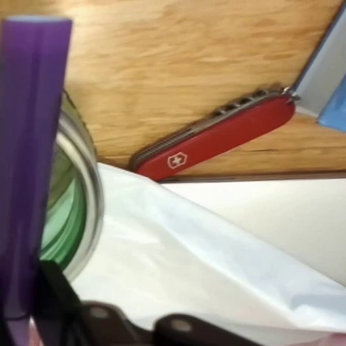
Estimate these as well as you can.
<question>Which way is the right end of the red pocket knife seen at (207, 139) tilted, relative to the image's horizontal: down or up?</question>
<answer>Up.</answer>
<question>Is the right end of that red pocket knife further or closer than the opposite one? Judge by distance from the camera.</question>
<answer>Further.</answer>
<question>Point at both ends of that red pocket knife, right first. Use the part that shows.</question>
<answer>(294, 97) and (132, 174)</answer>
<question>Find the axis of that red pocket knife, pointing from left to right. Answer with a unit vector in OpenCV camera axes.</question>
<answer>(0.89, -0.44, 0.13)</answer>
